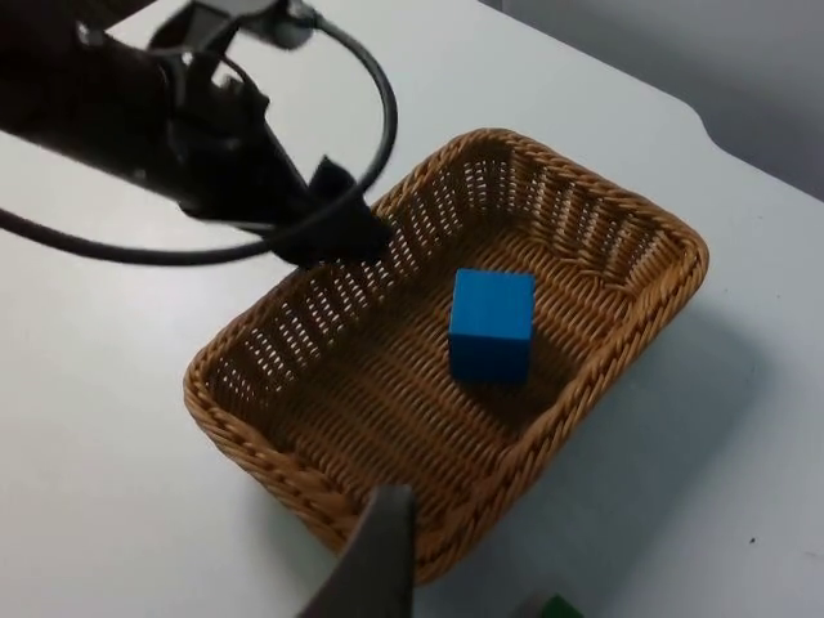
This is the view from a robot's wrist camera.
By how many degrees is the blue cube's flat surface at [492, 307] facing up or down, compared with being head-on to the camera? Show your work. Normal (right, down, forward): x=-0.05, y=-0.60, z=-0.80
Result: 37° up
